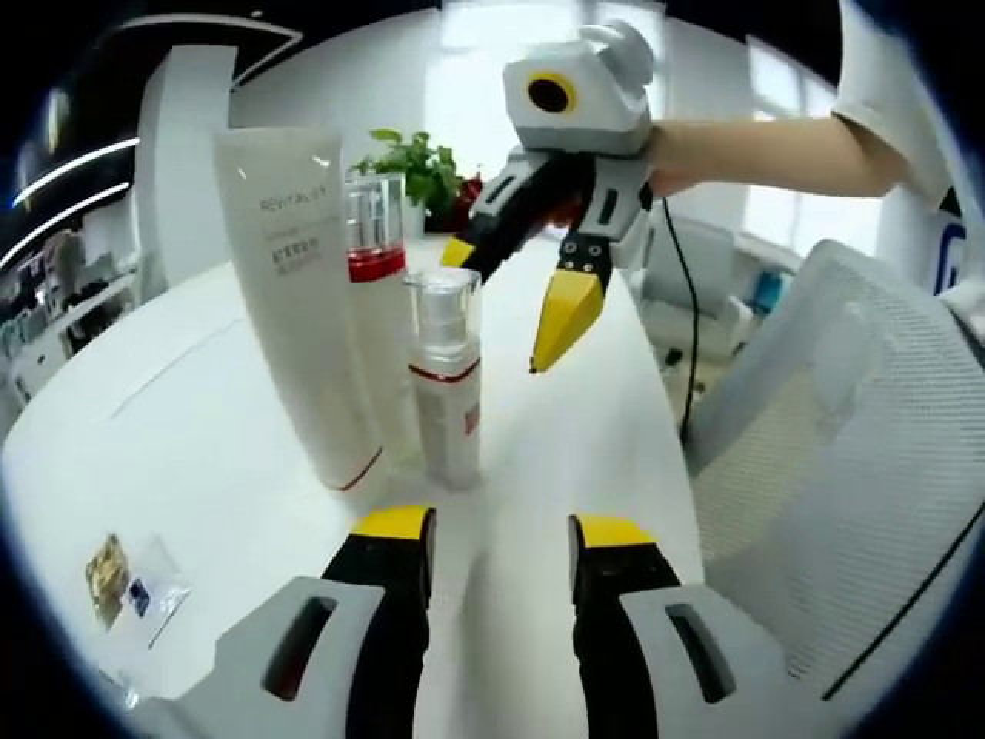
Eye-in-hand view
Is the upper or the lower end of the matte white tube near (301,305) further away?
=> Lower.
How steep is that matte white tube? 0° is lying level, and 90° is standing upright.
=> 85°.
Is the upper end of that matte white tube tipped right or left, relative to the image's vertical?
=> Left.
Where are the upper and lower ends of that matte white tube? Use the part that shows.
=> (288,118) and (356,486)
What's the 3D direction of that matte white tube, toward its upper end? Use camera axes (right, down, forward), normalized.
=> x=-0.01, y=-0.88, z=-0.48
